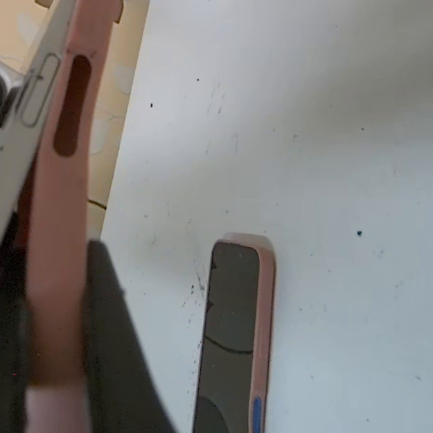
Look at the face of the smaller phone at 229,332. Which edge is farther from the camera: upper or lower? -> the upper edge
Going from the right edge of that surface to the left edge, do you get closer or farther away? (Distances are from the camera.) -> farther away
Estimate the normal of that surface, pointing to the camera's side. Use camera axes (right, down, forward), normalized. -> (-0.84, -0.21, -0.50)
